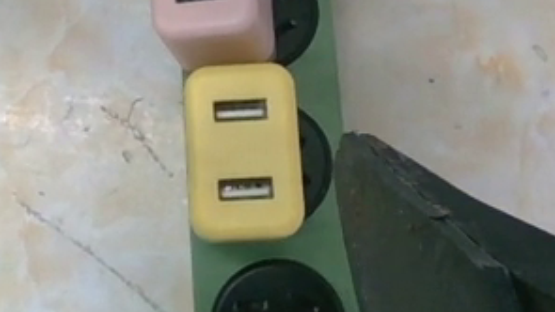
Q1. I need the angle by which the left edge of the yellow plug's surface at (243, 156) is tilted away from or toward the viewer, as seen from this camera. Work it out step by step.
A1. Normal (right, down, forward): x=0.07, y=-0.10, z=-0.99
Result: Toward the viewer by 2°.

